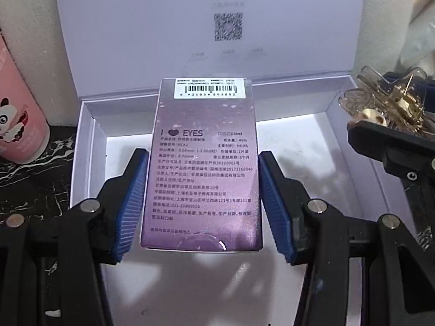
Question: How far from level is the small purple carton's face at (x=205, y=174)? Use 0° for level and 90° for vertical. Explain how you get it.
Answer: Normal (right, down, forward): [0.05, -0.37, -0.93]
Up: [0.05, -0.38, -0.93]
Result: 0 degrees

